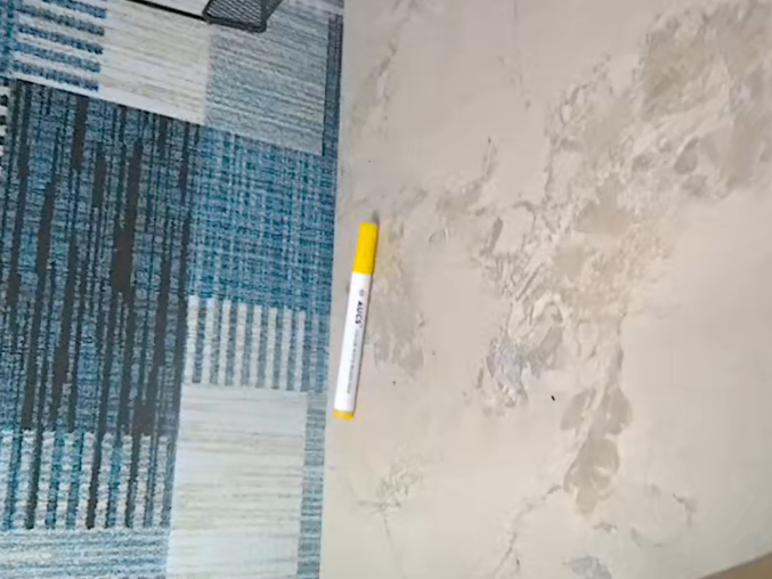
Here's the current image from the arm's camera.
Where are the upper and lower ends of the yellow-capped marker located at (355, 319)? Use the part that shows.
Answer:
(369, 221) and (342, 418)
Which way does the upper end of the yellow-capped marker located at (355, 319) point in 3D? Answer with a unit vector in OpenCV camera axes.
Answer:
[0.15, -0.99, 0.00]
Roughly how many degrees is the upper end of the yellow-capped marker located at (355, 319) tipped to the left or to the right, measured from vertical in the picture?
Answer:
right by 8 deg
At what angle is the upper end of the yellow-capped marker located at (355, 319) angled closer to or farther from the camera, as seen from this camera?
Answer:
closer by 3 deg
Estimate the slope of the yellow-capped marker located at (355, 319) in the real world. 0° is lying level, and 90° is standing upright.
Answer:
0 deg
